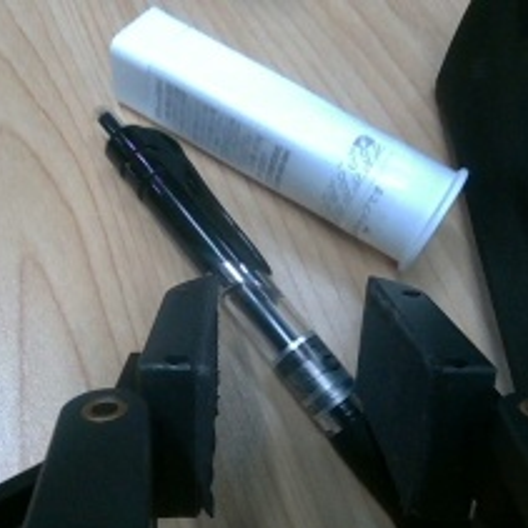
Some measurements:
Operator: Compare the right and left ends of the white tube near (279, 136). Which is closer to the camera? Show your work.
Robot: Ends: left (113, 41); right (436, 227)
Axis, right to left (right, down, forward): (-0.83, -0.53, 0.16)
Result: Right.
